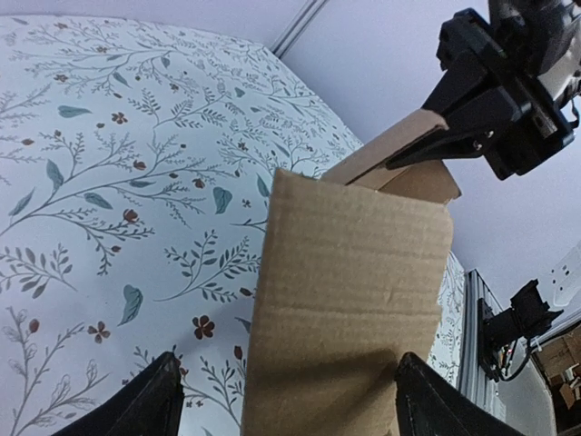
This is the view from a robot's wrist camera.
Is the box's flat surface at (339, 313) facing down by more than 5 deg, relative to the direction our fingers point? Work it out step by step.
Normal (right, down, forward): (0.23, 0.10, -0.97)
Fingers: (0.00, -0.43, 0.90)
Result: No
